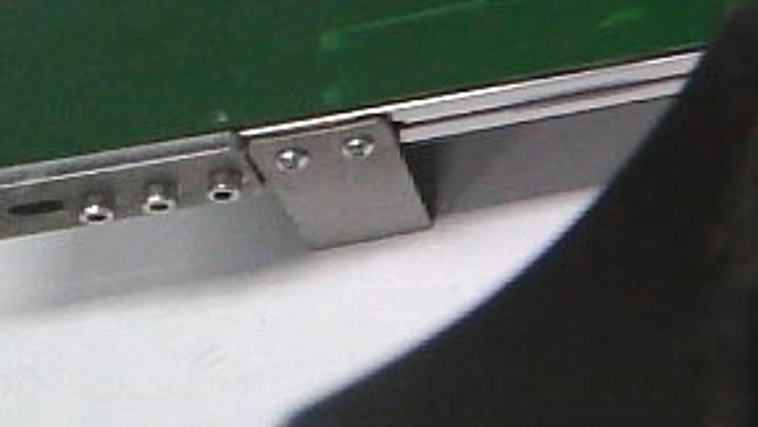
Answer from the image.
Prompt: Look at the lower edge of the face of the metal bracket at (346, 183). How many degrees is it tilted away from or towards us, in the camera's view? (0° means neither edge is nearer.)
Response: 64 deg away from us

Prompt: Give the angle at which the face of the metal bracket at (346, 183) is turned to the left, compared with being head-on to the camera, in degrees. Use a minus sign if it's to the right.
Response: -3

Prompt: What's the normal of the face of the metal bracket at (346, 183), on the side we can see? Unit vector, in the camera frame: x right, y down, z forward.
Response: [0.04, 0.91, -0.41]

